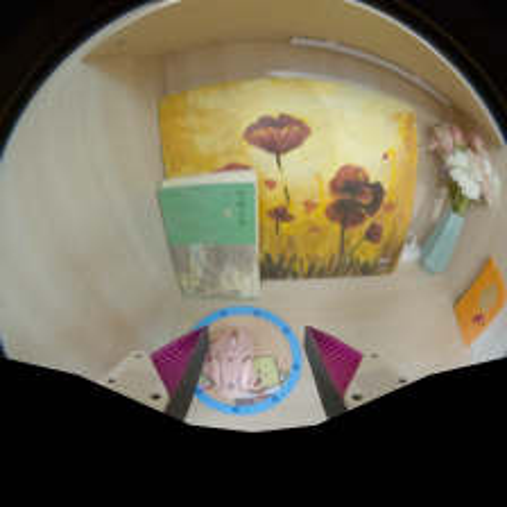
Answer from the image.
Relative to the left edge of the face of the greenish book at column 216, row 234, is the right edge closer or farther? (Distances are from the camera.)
Closer
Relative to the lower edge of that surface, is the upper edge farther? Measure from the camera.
No
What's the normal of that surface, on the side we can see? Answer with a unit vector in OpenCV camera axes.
(-0.09, 0.51, -0.86)
